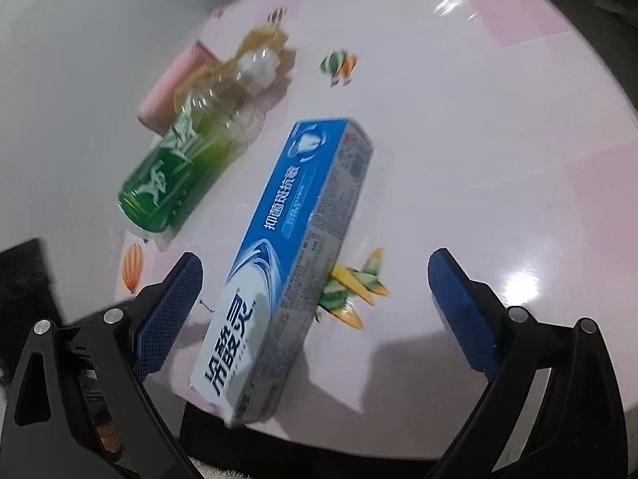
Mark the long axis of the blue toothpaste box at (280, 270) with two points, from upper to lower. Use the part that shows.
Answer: (341, 116) and (219, 421)
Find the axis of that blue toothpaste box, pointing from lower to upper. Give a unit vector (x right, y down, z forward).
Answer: x=0.35, y=-0.93, z=0.12
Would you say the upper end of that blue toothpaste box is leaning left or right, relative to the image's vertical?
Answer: right
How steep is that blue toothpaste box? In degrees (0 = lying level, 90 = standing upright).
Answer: 2°
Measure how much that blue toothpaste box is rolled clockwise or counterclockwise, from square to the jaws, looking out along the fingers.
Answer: 25° clockwise
